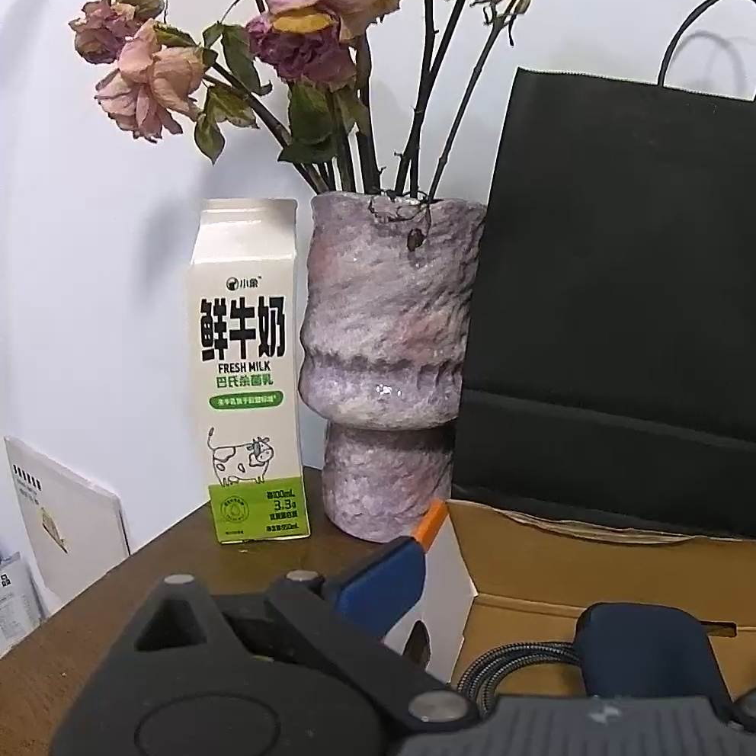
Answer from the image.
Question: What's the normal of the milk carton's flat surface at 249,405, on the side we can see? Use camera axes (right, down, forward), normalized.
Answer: [0.16, 0.27, -0.95]

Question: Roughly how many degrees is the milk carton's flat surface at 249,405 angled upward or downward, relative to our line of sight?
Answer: downward by 18 deg

